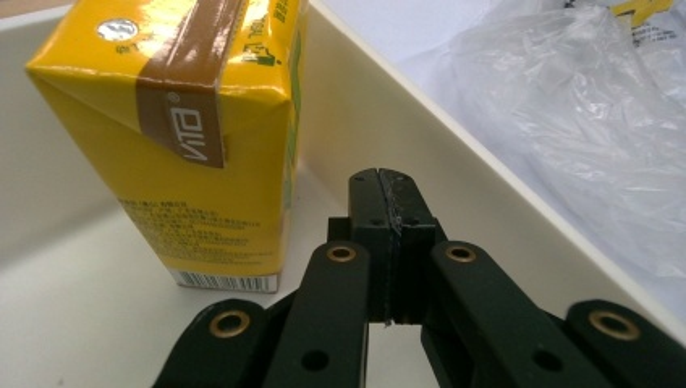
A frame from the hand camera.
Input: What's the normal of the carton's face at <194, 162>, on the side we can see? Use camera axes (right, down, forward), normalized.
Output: x=-0.01, y=0.84, z=-0.54
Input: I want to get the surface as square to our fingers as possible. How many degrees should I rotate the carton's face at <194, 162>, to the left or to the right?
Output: turn it to the right by 1°
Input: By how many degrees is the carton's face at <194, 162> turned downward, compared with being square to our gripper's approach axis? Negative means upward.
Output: 40
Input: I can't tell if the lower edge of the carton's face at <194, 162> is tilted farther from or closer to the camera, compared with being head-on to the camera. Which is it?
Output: farther from the camera
